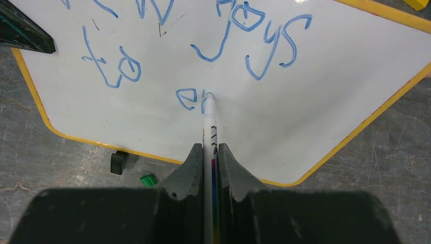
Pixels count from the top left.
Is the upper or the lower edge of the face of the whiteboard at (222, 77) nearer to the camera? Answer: the upper edge
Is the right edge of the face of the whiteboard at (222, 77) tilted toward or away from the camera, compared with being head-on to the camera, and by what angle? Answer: 4° toward the camera
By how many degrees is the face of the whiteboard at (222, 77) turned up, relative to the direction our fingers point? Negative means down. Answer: 5
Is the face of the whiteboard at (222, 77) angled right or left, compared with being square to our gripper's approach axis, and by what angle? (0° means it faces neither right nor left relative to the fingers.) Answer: 5° left
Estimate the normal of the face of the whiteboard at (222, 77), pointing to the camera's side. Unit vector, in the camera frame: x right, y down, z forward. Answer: x=-0.09, y=0.71, z=-0.70
